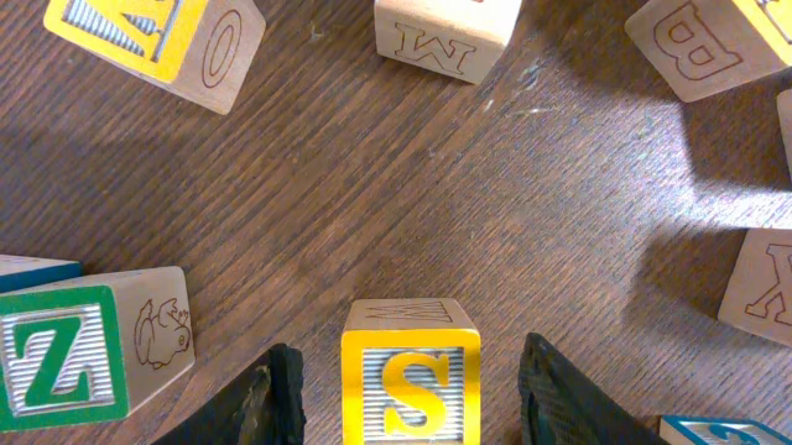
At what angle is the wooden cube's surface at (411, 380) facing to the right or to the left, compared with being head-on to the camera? Right by 3°
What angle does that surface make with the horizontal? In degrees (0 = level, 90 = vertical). 0°
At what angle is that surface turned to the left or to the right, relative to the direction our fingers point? 0°
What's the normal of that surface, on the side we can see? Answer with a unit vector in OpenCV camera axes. (0.01, 0.03, -1.00)
